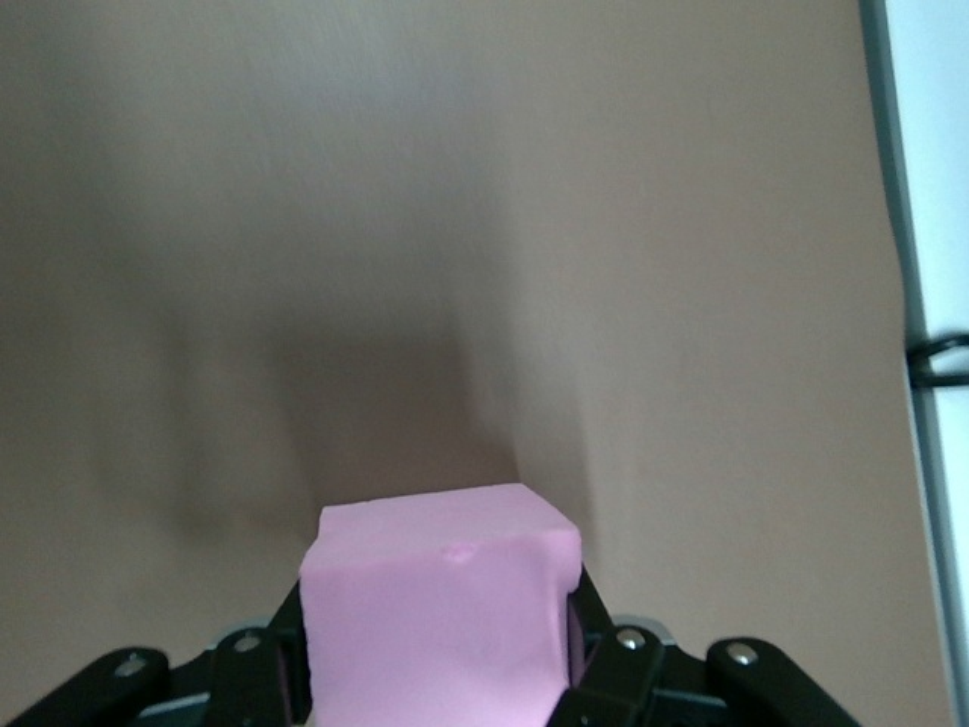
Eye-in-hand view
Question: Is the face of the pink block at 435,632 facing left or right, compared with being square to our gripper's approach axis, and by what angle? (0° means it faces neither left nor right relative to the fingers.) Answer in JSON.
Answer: {"direction": "right", "degrees": 9}

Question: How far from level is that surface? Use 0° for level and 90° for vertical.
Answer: 1°

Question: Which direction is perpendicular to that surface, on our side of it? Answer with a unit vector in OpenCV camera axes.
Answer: [0.15, -0.06, -0.99]

